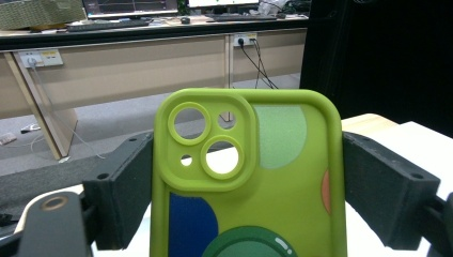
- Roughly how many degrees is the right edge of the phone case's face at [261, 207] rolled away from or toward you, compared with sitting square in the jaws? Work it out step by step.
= Normal (right, down, forward): x=-0.02, y=-0.09, z=-1.00
Line between the fingertips: x=1.00, y=0.00, z=0.00
Result: 1° toward
